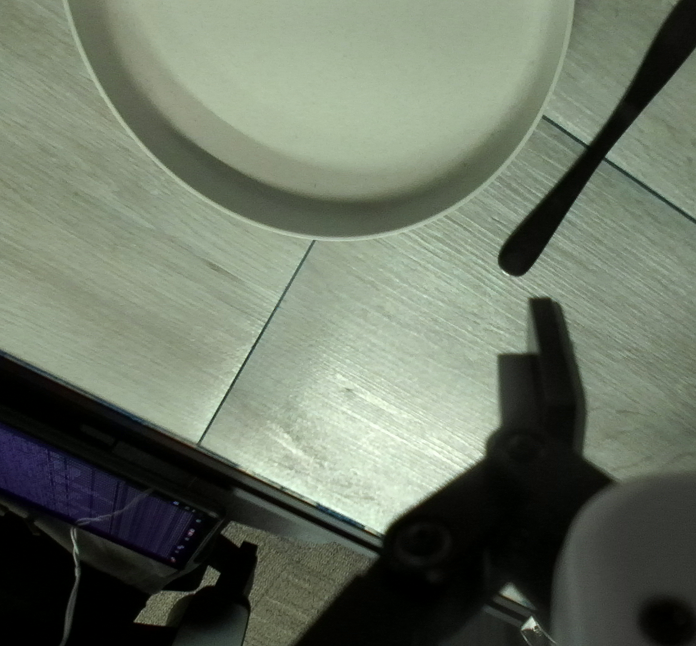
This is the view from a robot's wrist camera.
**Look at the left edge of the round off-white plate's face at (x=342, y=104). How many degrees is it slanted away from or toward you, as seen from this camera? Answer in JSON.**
{"direction": "away", "degrees": 10}

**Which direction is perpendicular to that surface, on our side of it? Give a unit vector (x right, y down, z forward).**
[-0.17, 0.39, -0.90]

